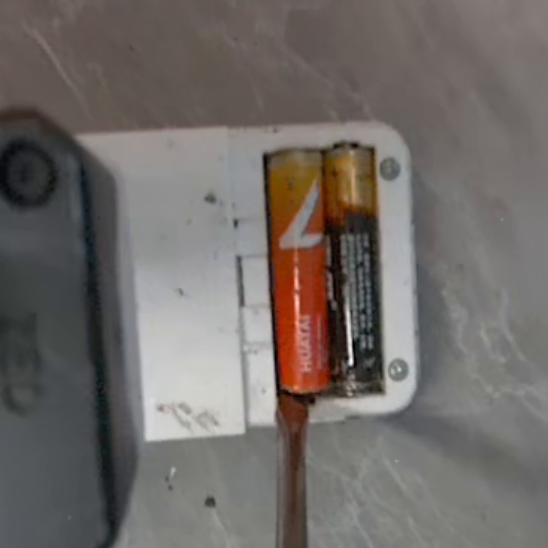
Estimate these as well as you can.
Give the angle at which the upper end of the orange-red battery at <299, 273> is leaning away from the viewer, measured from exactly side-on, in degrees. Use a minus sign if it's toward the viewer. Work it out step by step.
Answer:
Ends: upper <293, 148>; lower <305, 395>
Axis, lower to upper (right, down, forward): (-0.05, -1.00, 0.05)
Result: 3
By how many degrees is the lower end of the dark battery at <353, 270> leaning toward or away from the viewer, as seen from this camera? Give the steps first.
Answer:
Ends: lower <357, 395>; upper <349, 143>
Axis, upper to lower (right, down, forward): (0.04, 1.00, 0.00)
Result: 0°
